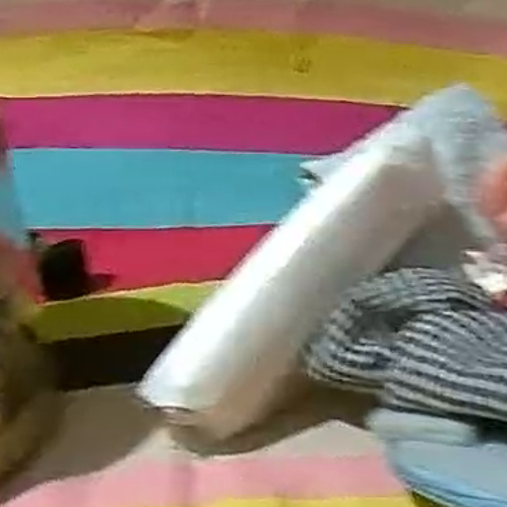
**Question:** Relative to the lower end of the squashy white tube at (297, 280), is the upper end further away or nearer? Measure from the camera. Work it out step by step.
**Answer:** Ends: upper (425, 142); lower (176, 427)
Axis, lower to upper (right, down, forward): x=0.62, y=-0.77, z=0.14
Result: Further away

